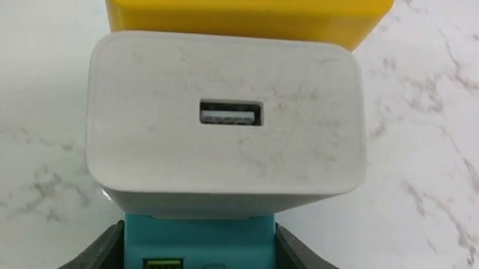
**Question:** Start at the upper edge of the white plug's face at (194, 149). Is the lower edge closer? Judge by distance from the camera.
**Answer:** yep

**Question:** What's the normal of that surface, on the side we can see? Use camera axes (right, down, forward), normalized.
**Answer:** (0.19, -0.25, -0.95)

